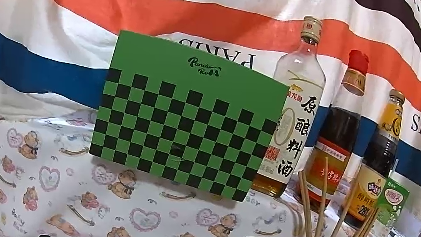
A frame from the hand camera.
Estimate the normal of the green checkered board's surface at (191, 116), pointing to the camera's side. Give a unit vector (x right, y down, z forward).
(0.12, 0.15, -0.98)
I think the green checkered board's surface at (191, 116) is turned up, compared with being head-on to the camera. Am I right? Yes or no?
No.
